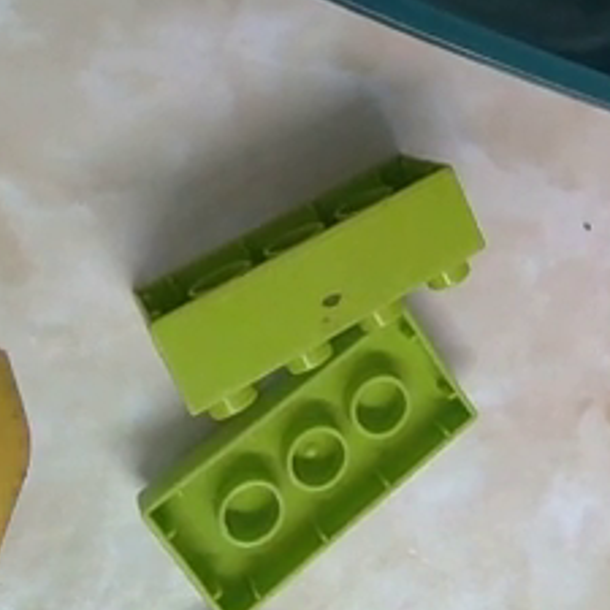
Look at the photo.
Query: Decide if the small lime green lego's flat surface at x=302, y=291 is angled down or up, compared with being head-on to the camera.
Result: Down
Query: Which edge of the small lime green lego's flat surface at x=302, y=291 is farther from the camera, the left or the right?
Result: The right edge
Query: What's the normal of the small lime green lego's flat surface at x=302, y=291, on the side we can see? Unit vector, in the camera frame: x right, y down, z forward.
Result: x=0.23, y=0.20, z=-0.95
